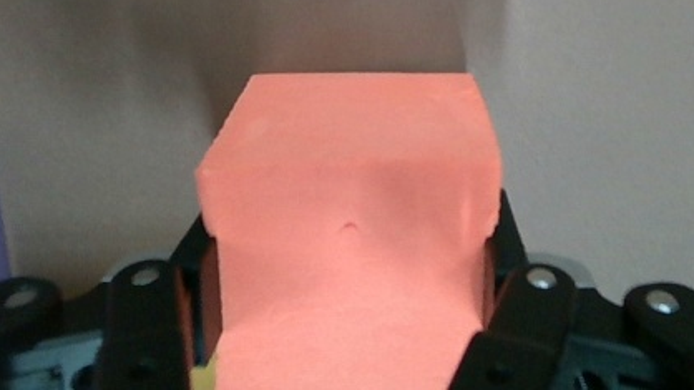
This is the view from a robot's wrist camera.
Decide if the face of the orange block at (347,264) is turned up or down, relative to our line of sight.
Down
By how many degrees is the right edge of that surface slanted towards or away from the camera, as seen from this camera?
Towards by 2 degrees
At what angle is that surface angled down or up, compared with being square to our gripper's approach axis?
Down by 8 degrees
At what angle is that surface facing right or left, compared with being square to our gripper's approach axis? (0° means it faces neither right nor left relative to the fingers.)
Right by 2 degrees
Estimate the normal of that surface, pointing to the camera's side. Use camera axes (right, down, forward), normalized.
[-0.04, 0.49, -0.87]
